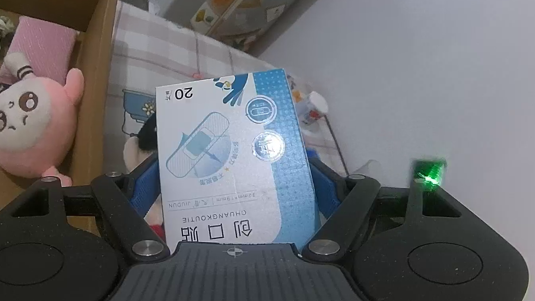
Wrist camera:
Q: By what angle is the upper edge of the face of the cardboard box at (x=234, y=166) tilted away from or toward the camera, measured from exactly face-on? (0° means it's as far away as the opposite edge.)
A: 10° away from the camera
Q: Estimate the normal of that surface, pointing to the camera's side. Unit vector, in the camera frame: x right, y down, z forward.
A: (0.05, -0.23, -0.97)
